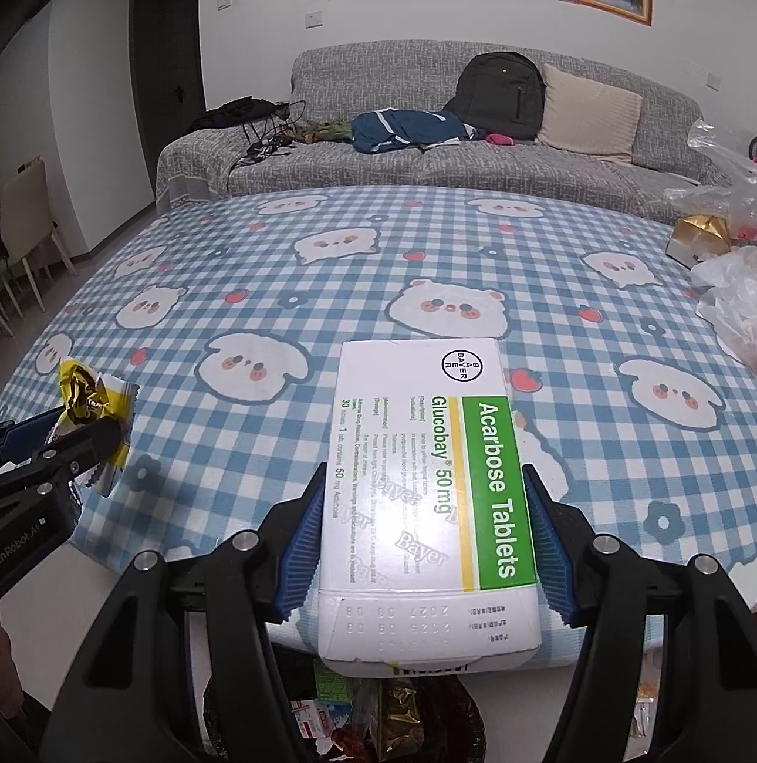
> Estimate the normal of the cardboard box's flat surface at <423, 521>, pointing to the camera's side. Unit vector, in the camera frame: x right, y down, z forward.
x=-0.10, y=-0.61, z=-0.79
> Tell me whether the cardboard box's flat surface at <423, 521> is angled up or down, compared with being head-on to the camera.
up
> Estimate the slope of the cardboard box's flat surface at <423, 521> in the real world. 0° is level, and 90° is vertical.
4 deg
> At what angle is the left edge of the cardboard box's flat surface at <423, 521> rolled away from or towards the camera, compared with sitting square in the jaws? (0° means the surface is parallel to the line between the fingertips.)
towards by 1 deg
